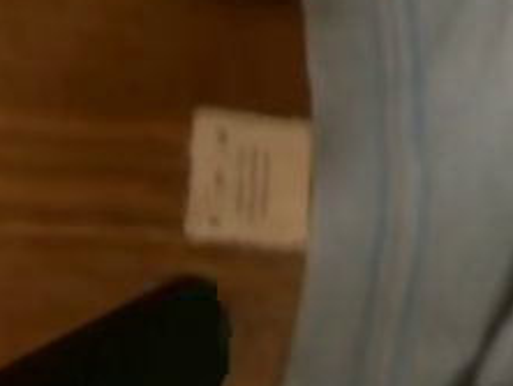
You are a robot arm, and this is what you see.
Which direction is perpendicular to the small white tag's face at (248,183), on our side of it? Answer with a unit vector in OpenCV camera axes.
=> (-0.31, 0.36, -0.88)
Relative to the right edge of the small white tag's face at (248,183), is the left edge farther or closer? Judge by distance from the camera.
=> Farther
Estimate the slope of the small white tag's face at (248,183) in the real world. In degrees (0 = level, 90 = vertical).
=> 0 deg
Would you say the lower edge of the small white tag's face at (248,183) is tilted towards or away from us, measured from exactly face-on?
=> Away
